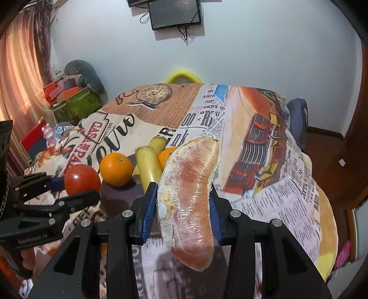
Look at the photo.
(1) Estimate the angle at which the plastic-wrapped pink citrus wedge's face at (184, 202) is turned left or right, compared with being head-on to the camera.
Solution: 9° left.
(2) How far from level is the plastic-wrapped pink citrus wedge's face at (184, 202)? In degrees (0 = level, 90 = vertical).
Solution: 16°.
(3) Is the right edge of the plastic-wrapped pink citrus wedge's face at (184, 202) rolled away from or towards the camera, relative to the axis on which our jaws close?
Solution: Towards.
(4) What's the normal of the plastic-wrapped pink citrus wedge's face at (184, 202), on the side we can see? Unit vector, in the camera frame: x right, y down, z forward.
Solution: x=-0.16, y=-0.46, z=-0.87
